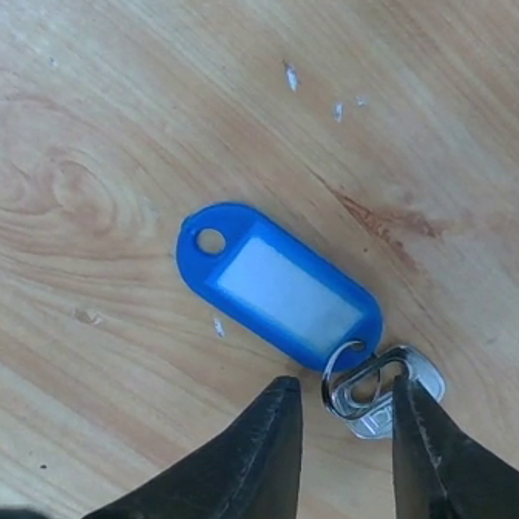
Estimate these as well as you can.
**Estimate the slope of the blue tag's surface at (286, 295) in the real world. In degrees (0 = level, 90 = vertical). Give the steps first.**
Normal (right, down, forward): [0.00, 0.30, -0.95]
Up: [0.01, 0.33, -0.94]
Result: 2°

